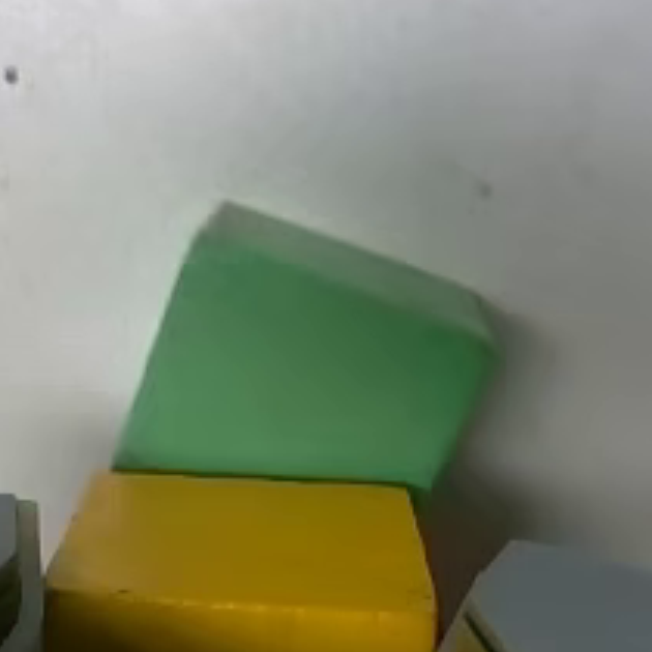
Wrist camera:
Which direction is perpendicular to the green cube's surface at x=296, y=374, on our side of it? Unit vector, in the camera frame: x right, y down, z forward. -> x=0.12, y=0.00, z=-0.99
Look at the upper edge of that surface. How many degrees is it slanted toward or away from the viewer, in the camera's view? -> 2 deg toward the viewer
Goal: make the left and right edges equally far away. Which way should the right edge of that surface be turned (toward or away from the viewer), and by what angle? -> turn it 5 deg toward the viewer
